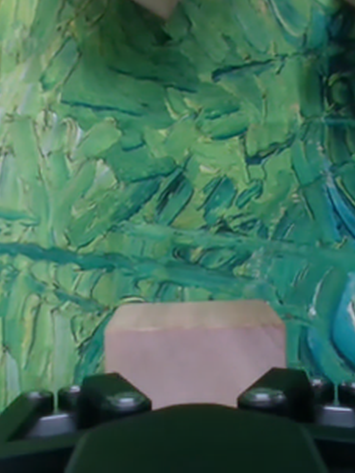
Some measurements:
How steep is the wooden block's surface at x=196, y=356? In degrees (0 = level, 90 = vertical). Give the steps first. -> Normal (right, down, forward): (-0.03, -0.10, -0.99)
Up: (0.00, 0.02, -1.00)
Result: 7 deg.
